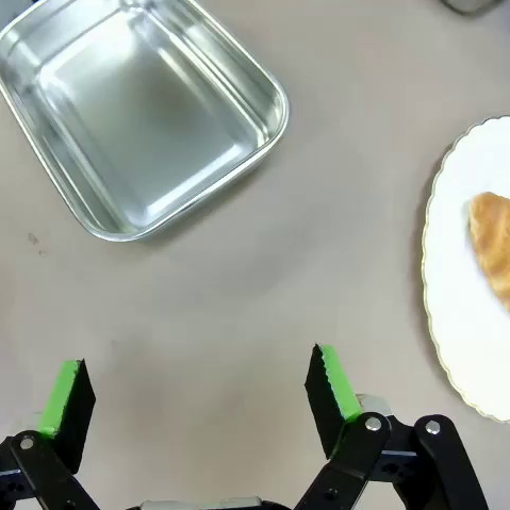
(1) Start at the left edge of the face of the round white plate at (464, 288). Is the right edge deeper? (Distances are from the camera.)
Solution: Yes
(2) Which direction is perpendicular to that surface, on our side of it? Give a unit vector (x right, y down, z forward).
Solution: [0.10, -0.09, -0.99]
